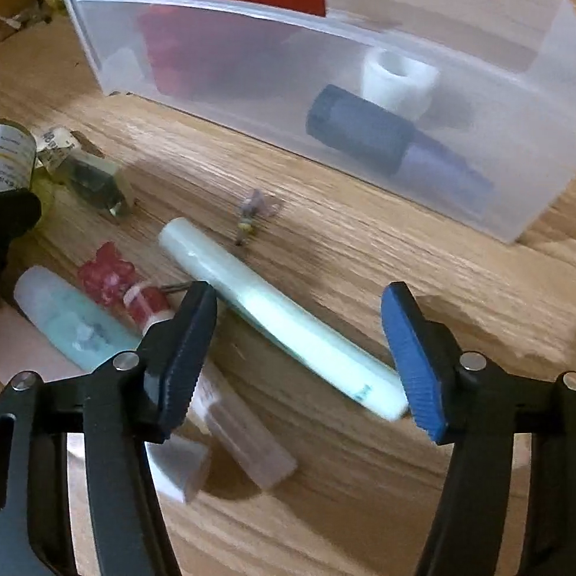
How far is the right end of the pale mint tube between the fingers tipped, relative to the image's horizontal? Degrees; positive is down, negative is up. 37
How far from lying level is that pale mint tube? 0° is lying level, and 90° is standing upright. 1 degree
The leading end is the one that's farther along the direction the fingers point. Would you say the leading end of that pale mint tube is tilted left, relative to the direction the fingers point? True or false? true
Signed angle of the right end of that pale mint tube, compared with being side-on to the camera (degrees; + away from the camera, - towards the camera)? -16
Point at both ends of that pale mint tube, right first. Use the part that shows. <410, 410> and <164, 225>
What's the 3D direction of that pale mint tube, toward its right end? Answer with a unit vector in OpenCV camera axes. (0.77, 0.57, -0.28)
